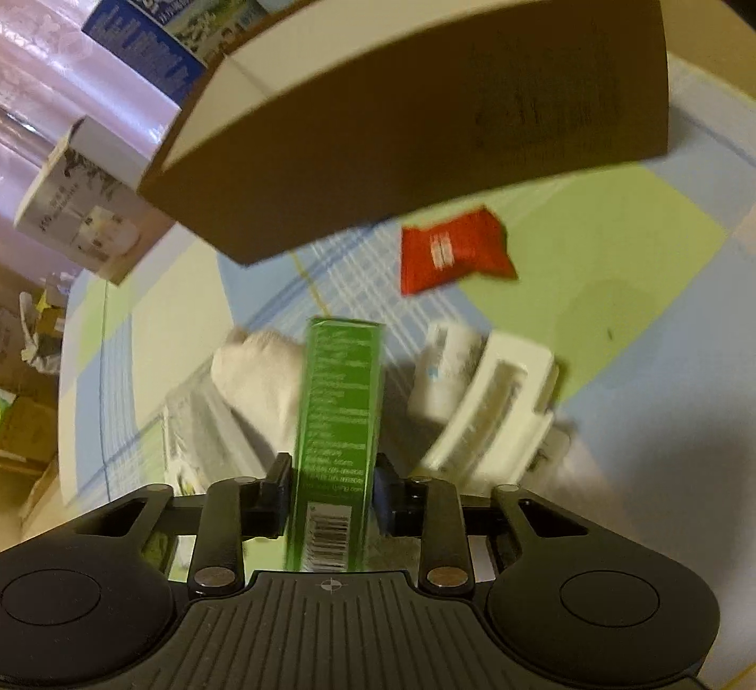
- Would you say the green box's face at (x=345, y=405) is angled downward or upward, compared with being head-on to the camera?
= Up.
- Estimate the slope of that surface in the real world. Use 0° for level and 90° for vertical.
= 32 degrees.
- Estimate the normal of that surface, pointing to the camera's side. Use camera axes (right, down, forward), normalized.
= [0.09, -0.31, -0.95]
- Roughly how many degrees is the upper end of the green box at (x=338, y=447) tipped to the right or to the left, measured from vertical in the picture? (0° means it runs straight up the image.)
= 6 degrees right.
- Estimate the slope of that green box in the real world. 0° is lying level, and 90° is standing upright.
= 6 degrees.
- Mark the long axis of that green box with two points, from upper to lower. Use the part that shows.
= (x=352, y=320) and (x=323, y=574)
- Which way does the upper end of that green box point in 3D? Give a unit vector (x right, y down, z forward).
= [0.08, -0.96, 0.28]
